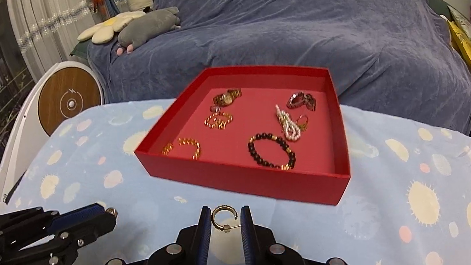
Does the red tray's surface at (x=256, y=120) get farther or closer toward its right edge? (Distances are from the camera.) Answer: closer
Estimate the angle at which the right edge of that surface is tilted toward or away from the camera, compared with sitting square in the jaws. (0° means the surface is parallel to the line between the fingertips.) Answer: 11° toward
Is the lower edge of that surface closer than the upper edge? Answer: yes
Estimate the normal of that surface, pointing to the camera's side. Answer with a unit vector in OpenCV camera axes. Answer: (-0.16, -0.75, -0.64)
